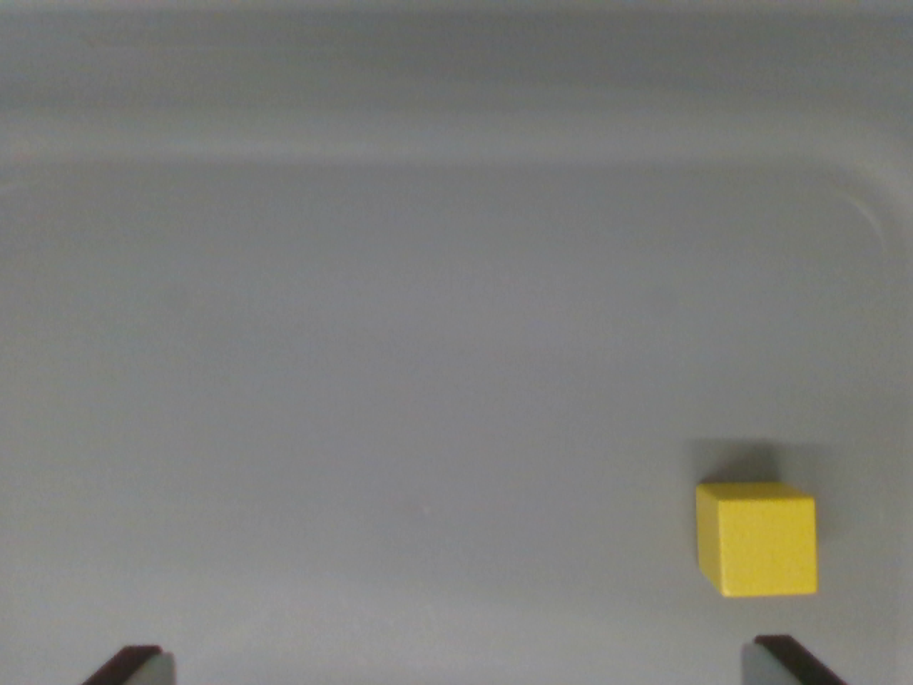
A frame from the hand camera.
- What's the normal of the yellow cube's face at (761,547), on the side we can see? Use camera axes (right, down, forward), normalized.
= [-0.03, -0.01, -1.00]
